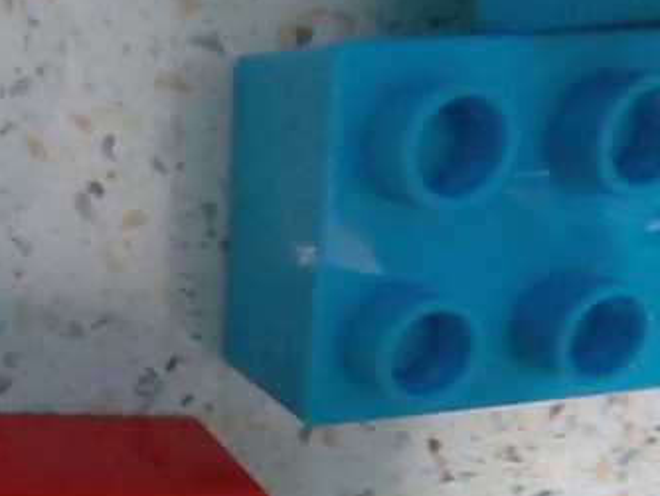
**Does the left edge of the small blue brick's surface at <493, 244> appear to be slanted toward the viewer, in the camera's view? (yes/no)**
yes

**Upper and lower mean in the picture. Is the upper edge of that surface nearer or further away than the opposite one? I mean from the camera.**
nearer

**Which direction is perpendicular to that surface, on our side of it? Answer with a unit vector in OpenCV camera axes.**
x=0.43, y=0.18, z=-0.88

